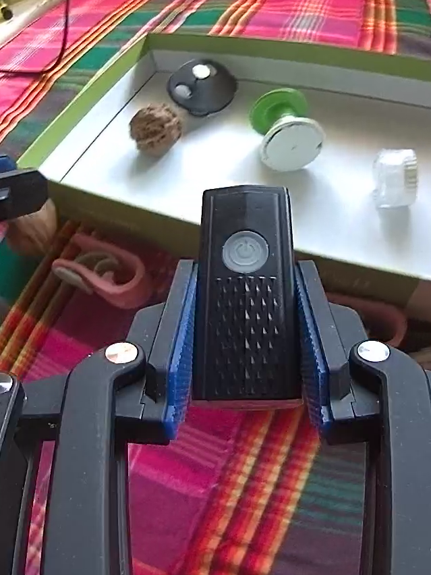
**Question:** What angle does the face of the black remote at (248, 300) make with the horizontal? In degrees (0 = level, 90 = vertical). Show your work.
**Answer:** Normal (right, down, forward): [-0.11, -0.39, -0.91]
Up: [-0.17, -0.47, -0.87]
Result: 6 degrees.

